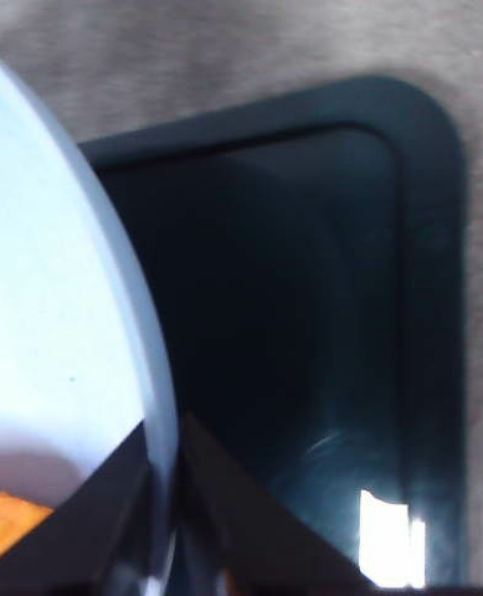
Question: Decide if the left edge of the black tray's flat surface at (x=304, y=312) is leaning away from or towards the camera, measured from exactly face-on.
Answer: Away

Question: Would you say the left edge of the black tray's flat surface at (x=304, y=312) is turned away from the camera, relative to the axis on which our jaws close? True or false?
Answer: True

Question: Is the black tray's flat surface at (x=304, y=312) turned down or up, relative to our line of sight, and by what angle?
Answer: 1 degree down

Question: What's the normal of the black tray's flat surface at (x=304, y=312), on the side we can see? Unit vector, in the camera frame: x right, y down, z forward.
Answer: (-0.45, 0.00, -0.89)

